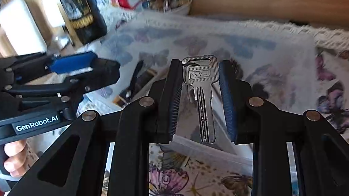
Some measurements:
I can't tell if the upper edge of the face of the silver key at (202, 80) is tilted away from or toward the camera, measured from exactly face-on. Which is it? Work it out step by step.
Normal (right, down, forward): x=-0.12, y=-0.31, z=-0.94
Result: Away.

